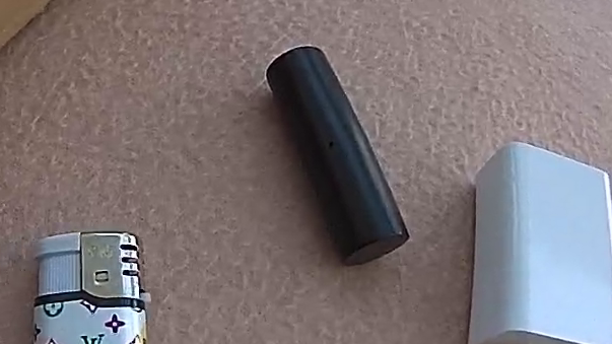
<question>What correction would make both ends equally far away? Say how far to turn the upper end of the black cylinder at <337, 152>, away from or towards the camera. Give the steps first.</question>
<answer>Ends: upper <292, 50>; lower <377, 258>
Axis, lower to upper (right, down, forward): [-0.33, -0.87, 0.36]
Result: Turn it 22 degrees towards the camera.</answer>
